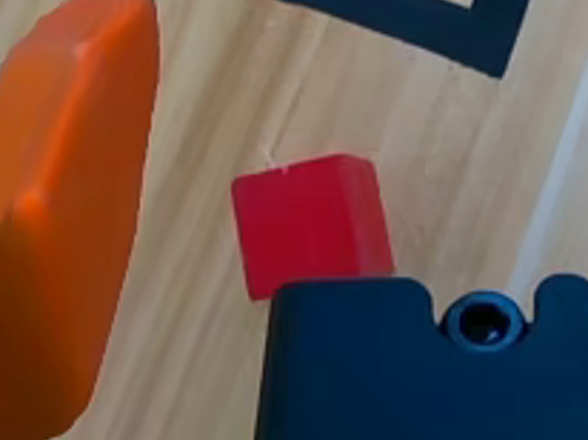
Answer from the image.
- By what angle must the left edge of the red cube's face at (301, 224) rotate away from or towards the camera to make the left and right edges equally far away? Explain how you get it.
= Normal (right, down, forward): x=-0.34, y=0.00, z=-0.94
Result: Turn it 20° towards the camera
